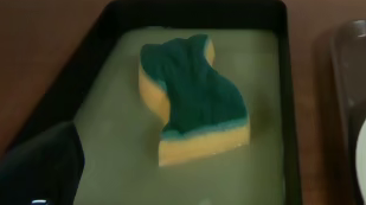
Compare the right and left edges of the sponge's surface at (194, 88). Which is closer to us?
Right.
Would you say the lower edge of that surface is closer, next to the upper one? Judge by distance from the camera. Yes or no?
Yes.
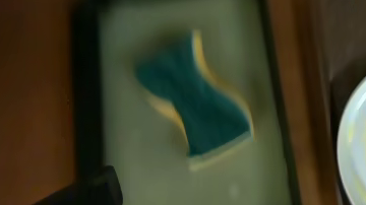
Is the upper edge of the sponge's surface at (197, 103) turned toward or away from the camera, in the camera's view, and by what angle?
5 degrees away.
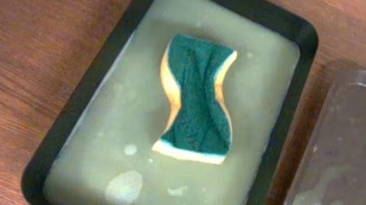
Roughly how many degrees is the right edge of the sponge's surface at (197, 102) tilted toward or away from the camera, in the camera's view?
6 degrees away.
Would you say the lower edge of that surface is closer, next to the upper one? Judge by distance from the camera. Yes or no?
Yes.
